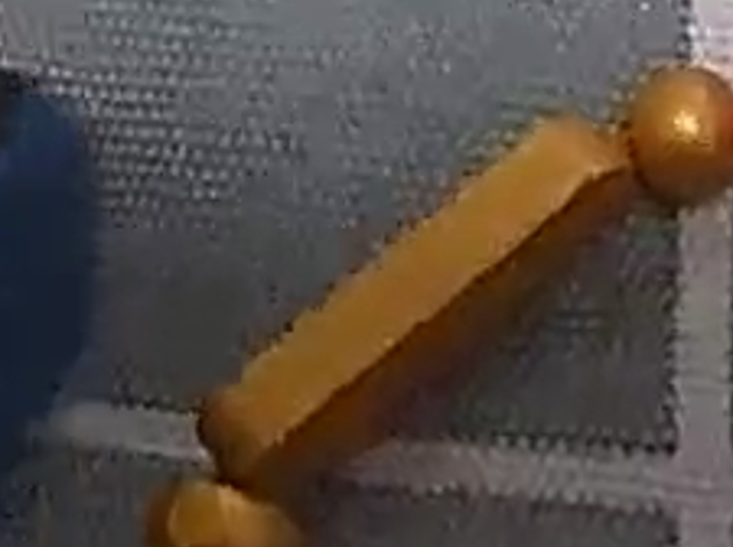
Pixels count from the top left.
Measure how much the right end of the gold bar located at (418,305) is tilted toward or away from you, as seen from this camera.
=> Away by 4°
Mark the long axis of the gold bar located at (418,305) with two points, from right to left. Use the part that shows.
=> (613,133) and (221,473)
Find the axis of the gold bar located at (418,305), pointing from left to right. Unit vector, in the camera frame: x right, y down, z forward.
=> (0.75, -0.66, 0.06)
